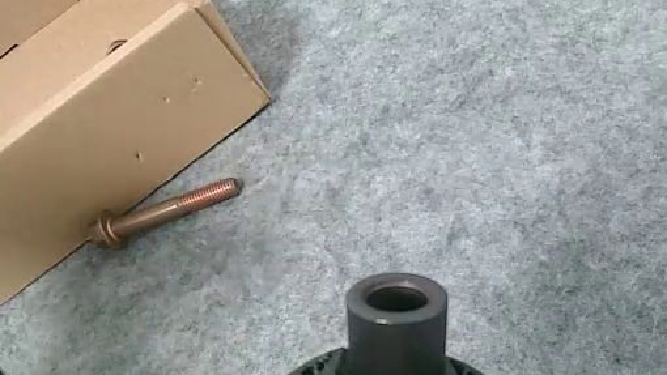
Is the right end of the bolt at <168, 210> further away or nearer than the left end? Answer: nearer
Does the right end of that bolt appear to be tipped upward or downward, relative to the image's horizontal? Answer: upward
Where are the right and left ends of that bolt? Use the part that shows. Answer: <241, 184> and <88, 238>
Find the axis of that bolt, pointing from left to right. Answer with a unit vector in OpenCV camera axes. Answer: (0.93, -0.34, -0.15)
